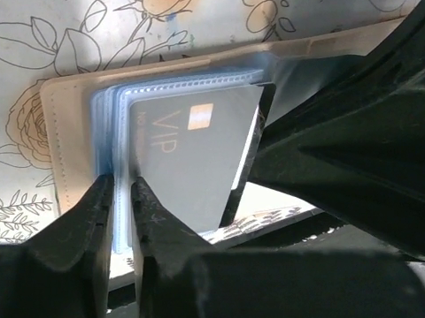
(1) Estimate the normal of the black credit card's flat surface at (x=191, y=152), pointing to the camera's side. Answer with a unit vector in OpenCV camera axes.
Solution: (0.44, 0.65, -0.62)
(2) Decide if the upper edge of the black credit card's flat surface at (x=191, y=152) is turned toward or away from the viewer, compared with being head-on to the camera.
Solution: toward
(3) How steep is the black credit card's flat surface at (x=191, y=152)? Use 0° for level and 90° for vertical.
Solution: 2 deg
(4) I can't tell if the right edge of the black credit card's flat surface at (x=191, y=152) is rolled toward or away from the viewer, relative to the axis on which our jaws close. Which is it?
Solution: away
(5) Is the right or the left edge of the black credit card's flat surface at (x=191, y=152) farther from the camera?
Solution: right
